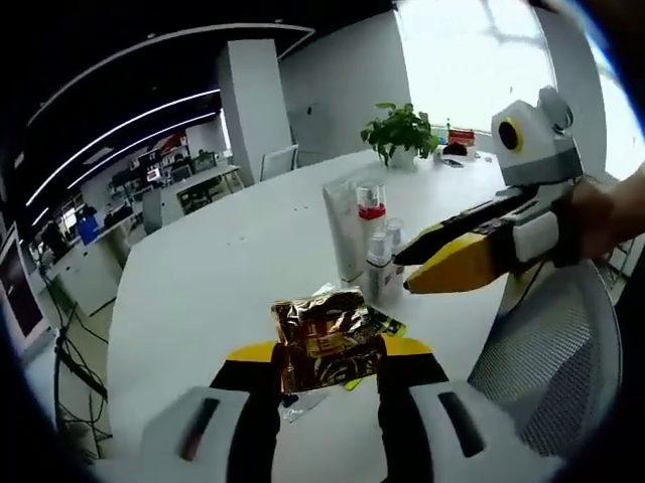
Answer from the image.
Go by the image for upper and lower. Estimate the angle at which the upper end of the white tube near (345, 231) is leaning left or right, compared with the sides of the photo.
Left by 9 degrees

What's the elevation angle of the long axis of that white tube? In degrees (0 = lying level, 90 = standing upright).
88 degrees

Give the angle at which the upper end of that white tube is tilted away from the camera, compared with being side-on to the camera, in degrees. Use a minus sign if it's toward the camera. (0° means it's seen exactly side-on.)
-30

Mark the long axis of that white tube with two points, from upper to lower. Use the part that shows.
(337, 180) and (353, 282)

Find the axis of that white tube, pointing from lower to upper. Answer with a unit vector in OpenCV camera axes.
(-0.19, -0.85, -0.49)

